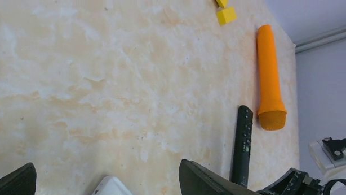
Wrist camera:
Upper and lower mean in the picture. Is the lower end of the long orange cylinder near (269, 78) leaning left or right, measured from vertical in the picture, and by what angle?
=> right by 5°
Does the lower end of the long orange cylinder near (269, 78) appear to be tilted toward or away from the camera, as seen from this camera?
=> toward
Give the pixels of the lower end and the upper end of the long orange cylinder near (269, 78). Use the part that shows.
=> (273, 129) and (265, 25)
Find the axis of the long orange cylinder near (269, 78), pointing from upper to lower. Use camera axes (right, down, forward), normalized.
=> (-0.03, 0.90, -0.44)
